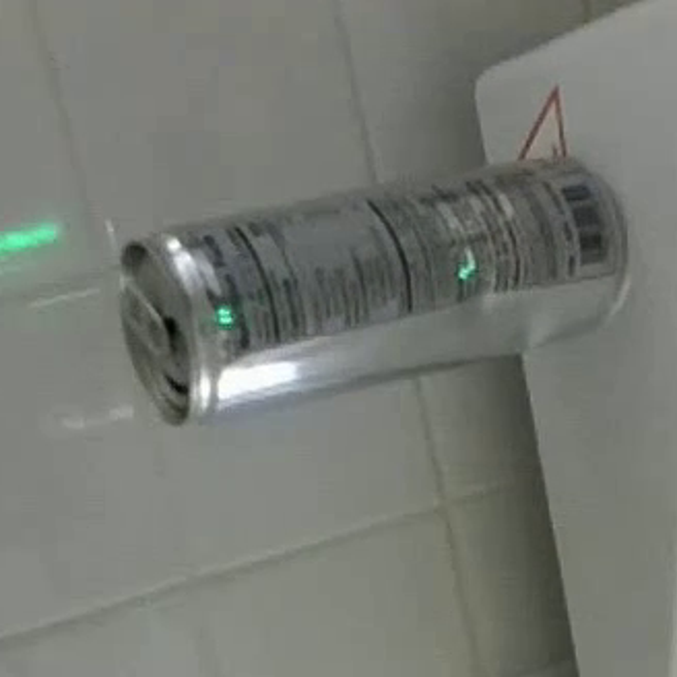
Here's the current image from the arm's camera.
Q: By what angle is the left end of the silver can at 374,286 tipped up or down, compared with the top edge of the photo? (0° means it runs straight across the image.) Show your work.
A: Ends: left 123,341; right 628,230
Result: Down by 12 degrees.
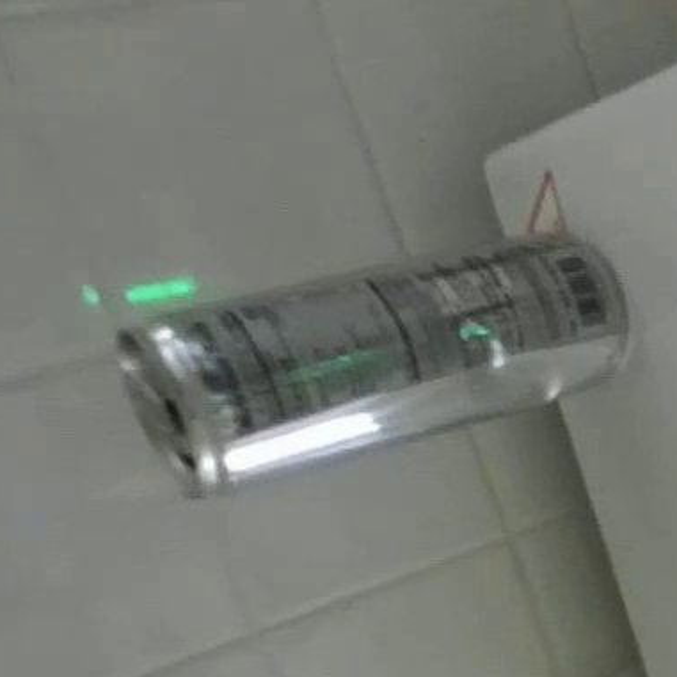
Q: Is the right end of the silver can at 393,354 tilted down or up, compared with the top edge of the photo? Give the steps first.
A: Ends: right 622,295; left 139,420
Result: Up.
